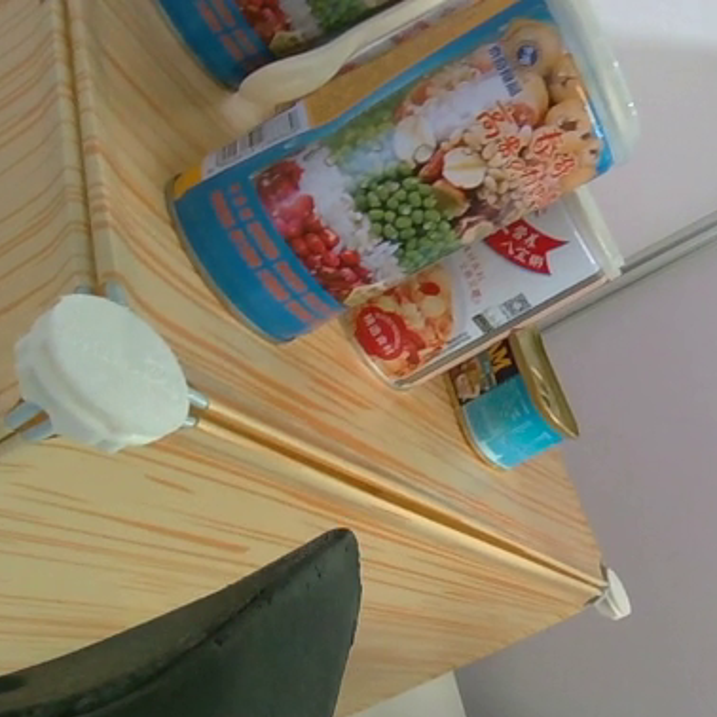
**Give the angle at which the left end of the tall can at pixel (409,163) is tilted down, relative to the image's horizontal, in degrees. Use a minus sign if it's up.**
26

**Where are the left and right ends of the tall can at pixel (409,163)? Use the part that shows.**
(199,269) and (615,62)

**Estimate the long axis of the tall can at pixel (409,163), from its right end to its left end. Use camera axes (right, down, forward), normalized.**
(-0.85, 0.44, 0.28)

